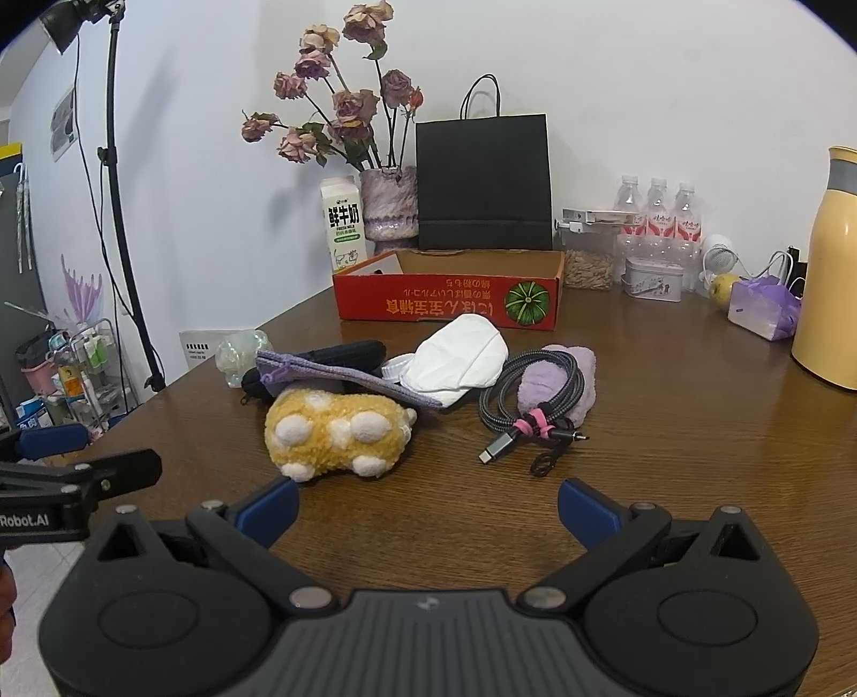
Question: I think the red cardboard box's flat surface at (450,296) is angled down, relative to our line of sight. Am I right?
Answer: yes

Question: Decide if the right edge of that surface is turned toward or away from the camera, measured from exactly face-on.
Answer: toward the camera

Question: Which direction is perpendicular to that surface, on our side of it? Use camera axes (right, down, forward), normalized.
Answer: (-0.33, 0.42, -0.85)

